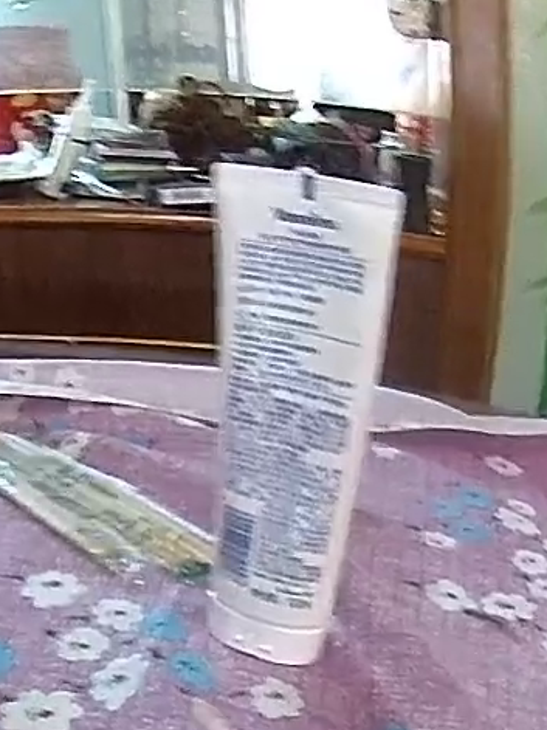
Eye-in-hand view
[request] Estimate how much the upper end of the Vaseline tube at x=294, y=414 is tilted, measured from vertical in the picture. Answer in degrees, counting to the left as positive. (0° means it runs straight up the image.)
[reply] -6
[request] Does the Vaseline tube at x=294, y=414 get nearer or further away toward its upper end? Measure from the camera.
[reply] nearer
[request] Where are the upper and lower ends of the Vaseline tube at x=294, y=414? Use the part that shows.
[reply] x=310, y=167 and x=260, y=661
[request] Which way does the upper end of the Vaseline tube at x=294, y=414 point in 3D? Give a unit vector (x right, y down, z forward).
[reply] x=0.12, y=-0.98, z=-0.17
